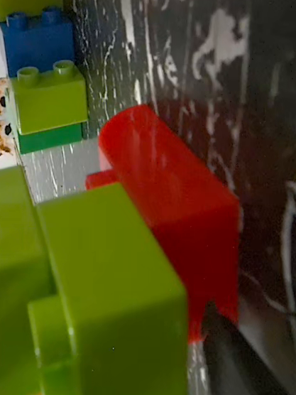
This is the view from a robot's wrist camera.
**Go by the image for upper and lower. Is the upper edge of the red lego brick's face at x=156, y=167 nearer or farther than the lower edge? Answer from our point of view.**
Farther.

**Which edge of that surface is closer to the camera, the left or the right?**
Right.

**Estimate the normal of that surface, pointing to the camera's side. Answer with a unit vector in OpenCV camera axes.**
x=-0.12, y=-0.81, z=-0.57

